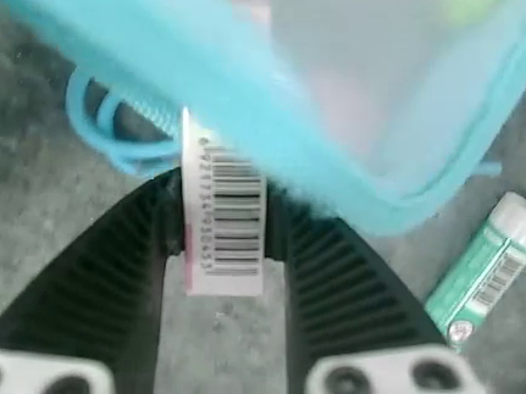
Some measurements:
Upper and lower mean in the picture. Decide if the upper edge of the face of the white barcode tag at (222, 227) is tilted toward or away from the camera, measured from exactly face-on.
Toward
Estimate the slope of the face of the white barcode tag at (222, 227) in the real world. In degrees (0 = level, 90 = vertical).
4 degrees
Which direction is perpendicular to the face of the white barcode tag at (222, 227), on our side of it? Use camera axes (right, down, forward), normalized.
(0.03, 0.38, -0.92)
